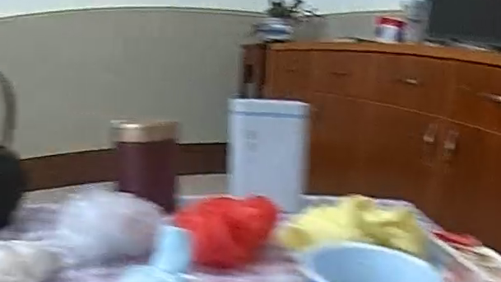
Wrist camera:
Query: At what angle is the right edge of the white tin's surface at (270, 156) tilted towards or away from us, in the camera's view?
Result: 2 degrees away from us
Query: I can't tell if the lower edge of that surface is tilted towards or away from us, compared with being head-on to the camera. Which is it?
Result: Away from us
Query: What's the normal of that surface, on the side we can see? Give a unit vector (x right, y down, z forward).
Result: (0.00, 0.11, -0.99)
